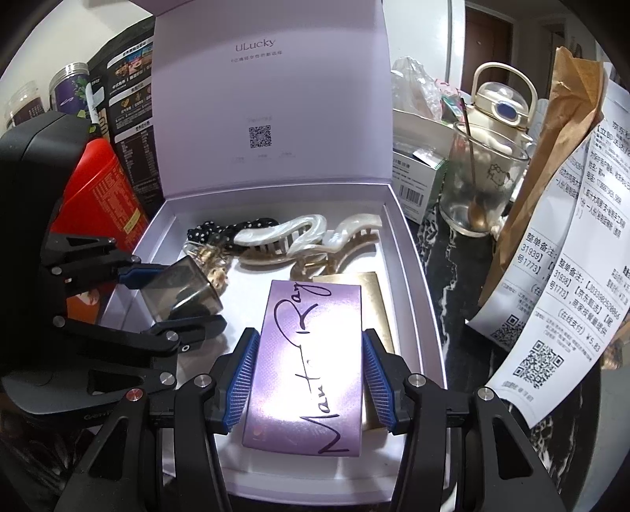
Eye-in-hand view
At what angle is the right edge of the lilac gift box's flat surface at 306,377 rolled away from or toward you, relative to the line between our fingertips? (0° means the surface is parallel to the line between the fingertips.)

1 deg toward me

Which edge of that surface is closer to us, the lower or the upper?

the lower edge

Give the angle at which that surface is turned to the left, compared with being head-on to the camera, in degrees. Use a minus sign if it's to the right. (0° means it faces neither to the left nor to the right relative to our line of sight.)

2

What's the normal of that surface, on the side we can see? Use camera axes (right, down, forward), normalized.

[-0.01, -0.68, -0.74]

